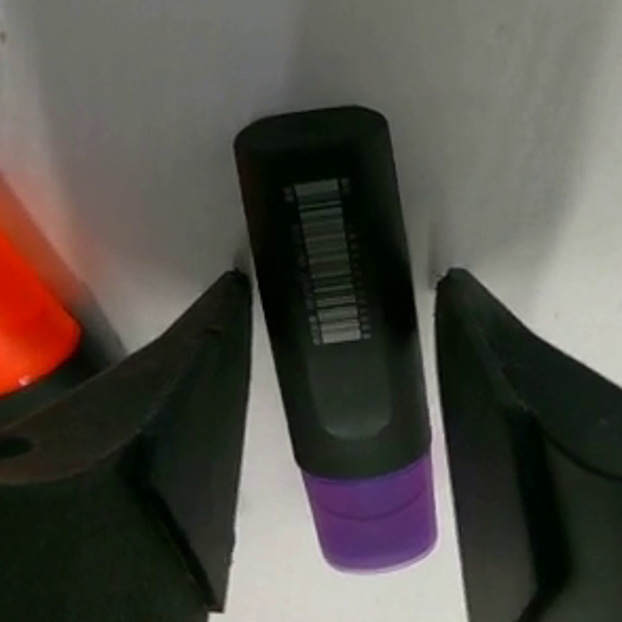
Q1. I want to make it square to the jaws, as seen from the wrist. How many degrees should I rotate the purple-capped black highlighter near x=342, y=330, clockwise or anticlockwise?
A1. Turn it 7° clockwise.

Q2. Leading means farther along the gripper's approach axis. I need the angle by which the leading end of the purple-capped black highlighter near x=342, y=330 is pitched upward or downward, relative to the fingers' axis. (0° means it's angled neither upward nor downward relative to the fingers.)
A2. 68° up.

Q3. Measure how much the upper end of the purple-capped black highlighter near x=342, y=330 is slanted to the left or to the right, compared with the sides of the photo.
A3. 9° left.

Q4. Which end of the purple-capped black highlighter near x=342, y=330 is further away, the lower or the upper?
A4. Lower.

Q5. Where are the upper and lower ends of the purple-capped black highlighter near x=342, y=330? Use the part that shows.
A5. x=307, y=112 and x=381, y=570

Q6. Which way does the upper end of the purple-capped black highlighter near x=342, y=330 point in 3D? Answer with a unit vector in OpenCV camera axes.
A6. x=-0.15, y=-0.79, z=-0.60

